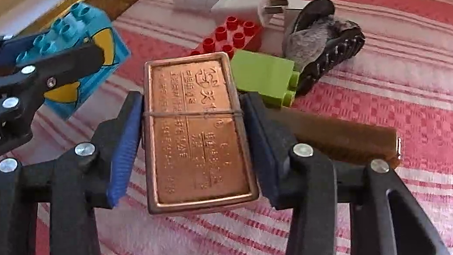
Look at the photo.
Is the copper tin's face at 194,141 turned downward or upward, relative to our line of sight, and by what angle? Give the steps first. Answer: Normal (right, down, forward): [0.03, -0.44, -0.90]
Result: upward by 23°
